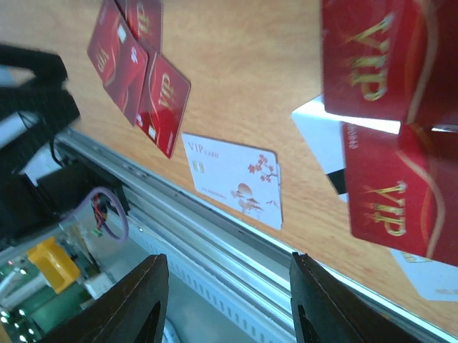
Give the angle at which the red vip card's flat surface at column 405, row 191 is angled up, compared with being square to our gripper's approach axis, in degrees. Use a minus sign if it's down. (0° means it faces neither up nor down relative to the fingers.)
-13

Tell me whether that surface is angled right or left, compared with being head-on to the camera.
Left

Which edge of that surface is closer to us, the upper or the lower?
Upper

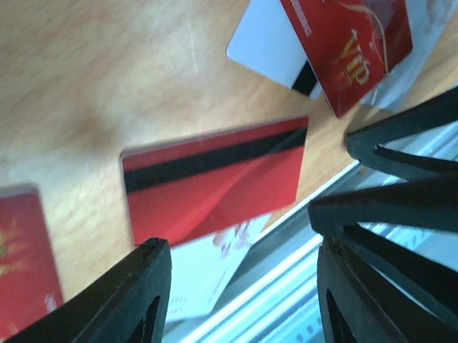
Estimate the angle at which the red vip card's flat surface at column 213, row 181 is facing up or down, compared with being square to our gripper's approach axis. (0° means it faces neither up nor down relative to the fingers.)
6° down

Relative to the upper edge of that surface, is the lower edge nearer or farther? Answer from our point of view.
Farther

